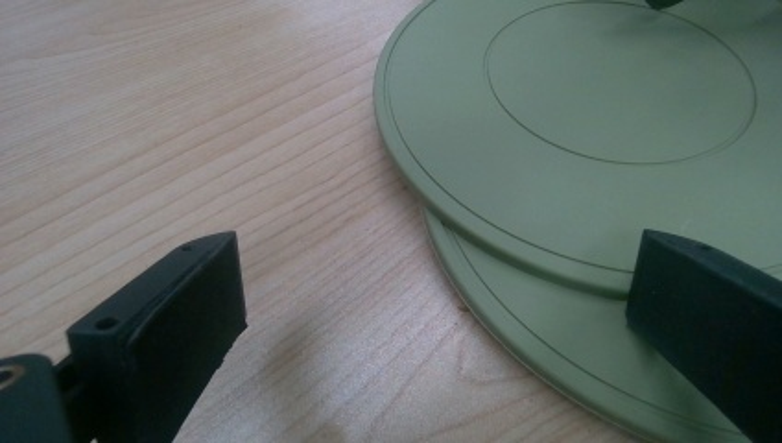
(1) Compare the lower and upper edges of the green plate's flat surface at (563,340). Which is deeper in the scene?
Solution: upper
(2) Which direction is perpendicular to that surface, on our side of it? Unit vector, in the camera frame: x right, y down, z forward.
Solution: x=0.02, y=-0.58, z=-0.81
